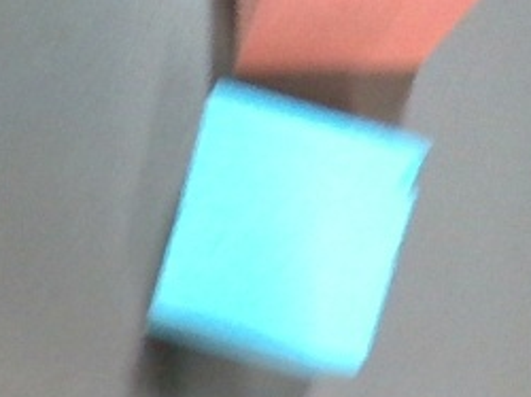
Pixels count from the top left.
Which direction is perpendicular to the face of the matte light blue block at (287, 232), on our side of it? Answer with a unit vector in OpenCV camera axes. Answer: [0.13, -0.22, -0.97]
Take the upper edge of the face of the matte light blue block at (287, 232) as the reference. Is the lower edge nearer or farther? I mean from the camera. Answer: Nearer.
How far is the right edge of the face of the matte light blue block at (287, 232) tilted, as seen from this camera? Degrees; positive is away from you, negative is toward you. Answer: 9
